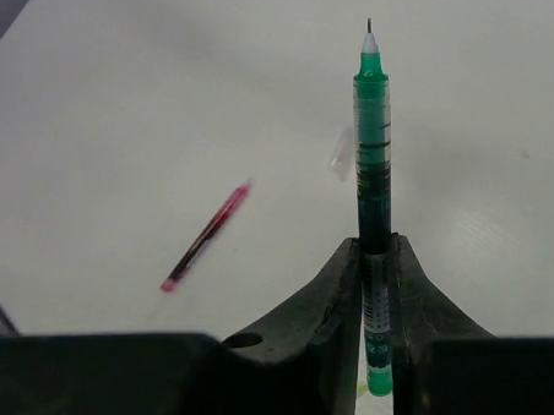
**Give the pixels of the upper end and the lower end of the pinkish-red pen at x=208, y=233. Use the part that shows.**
x=250, y=179 and x=163, y=291

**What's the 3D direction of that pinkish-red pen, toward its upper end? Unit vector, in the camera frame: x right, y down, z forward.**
x=0.60, y=-0.79, z=-0.15

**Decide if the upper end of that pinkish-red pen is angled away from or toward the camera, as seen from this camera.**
Toward

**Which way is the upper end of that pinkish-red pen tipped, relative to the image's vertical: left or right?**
Right

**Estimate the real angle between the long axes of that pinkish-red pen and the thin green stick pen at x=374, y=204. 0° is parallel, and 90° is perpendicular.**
44°

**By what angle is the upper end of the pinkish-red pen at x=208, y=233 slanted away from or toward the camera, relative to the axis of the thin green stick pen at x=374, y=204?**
Away by 11°

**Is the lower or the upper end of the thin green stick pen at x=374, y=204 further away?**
Lower

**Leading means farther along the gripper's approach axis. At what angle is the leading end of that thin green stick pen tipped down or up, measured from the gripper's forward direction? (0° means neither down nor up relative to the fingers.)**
Up by 62°

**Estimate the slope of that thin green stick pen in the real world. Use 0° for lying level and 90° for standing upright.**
37°

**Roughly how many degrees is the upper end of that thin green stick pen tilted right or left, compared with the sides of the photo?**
Left by 1°

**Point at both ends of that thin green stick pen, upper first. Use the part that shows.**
x=370, y=18 and x=378, y=395

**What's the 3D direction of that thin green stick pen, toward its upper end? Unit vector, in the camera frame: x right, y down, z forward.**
x=-0.10, y=-0.91, z=-0.41

